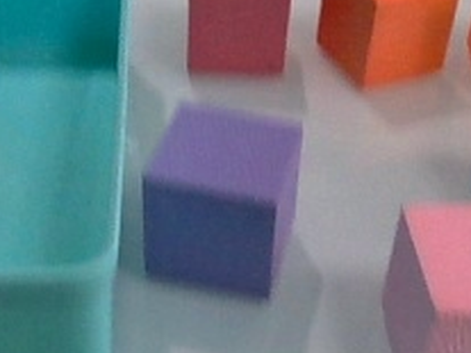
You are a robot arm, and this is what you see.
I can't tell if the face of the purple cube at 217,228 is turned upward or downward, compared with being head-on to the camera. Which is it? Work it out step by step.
Normal (right, down, forward): [-0.21, 0.63, -0.75]
Result: Down.
